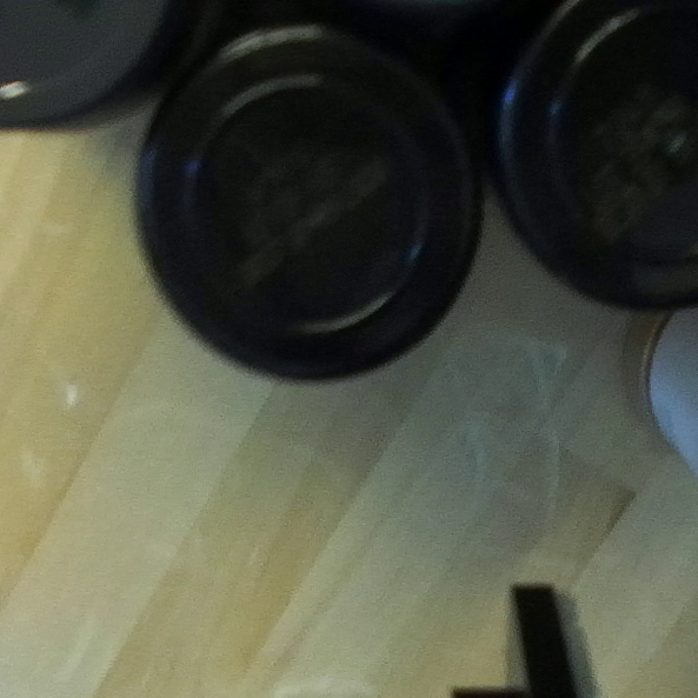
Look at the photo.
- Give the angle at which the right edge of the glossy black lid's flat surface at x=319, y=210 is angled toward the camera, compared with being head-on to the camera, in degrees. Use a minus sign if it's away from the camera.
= 0
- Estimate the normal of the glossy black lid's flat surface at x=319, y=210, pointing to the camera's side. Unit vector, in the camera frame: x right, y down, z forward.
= x=0.03, y=0.19, z=-0.98
